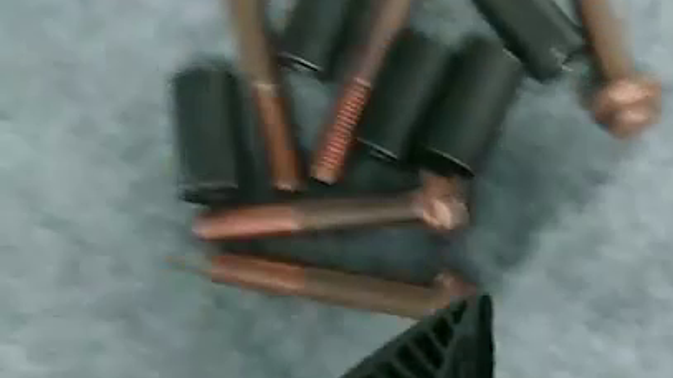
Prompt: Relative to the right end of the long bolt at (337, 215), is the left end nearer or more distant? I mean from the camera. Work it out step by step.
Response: Ends: left (192, 228); right (467, 203)
Axis, right to left (right, down, forward): [-0.93, 0.09, 0.36]
Result: More distant

